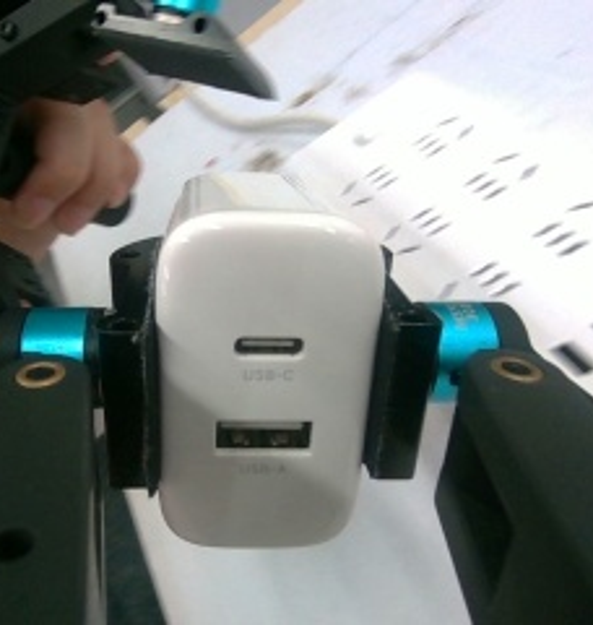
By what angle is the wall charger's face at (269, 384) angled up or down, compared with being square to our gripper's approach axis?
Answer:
up by 1°
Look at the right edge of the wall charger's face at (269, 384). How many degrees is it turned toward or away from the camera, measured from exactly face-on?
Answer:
away by 6°
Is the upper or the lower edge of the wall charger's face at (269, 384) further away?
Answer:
lower
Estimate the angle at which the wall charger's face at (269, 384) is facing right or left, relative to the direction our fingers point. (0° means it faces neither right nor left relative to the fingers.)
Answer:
left by 1°
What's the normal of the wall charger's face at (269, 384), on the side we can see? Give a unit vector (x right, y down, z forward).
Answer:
[0.15, 0.29, -0.94]
